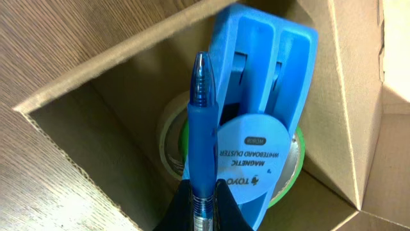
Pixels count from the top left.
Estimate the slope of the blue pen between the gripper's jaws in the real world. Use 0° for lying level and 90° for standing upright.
0 degrees
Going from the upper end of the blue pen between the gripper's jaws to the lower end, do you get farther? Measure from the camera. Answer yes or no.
yes
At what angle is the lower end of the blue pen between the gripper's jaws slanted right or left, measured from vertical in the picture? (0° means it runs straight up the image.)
0 degrees
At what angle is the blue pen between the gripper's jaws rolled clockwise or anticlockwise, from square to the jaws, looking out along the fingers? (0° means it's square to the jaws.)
1 degree anticlockwise
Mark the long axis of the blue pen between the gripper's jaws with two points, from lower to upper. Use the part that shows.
<203, 230> and <202, 52>
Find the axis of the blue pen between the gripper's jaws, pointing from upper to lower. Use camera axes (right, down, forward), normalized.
(0.00, 0.94, 0.35)
